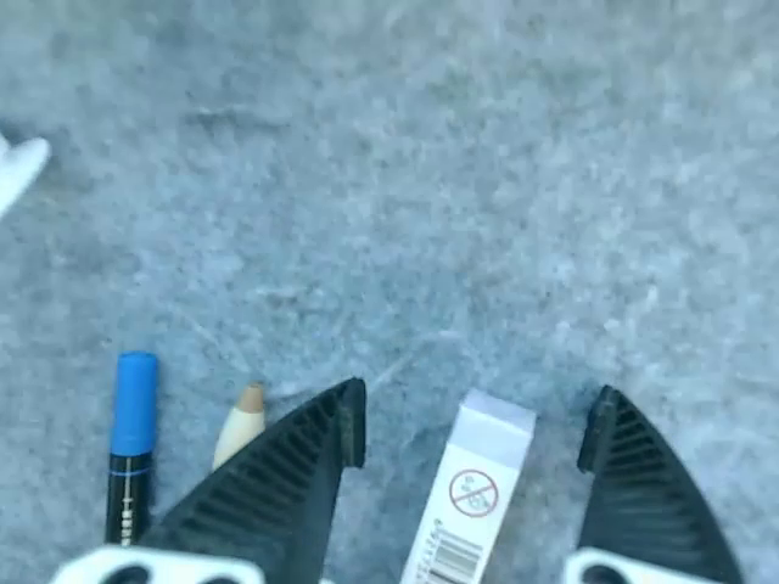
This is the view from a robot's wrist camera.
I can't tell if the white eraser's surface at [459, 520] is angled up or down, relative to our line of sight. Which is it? Down.
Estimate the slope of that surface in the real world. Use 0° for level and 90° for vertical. 4°.
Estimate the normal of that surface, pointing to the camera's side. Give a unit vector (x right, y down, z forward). (-0.30, 0.08, -0.95)
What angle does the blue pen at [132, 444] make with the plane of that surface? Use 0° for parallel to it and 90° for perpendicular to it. 4°.
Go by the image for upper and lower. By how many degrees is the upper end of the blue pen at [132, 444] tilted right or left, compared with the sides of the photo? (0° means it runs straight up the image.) Right by 5°.
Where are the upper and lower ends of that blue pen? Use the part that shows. [141, 352] and [123, 544]
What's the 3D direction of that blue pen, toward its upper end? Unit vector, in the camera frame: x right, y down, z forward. (0.11, -0.99, -0.05)
